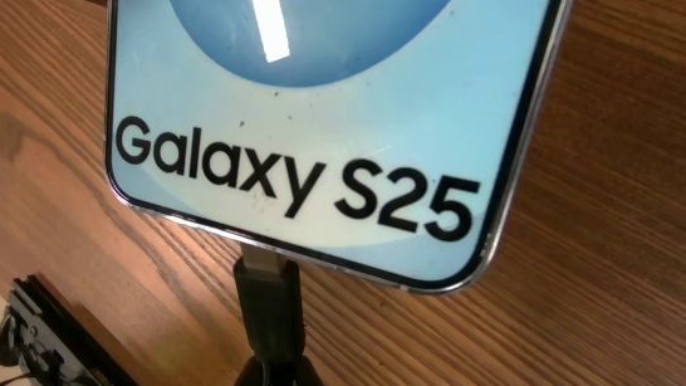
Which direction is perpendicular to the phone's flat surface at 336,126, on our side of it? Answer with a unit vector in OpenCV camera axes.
x=-0.27, y=0.09, z=-0.96
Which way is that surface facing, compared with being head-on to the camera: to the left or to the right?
Left.
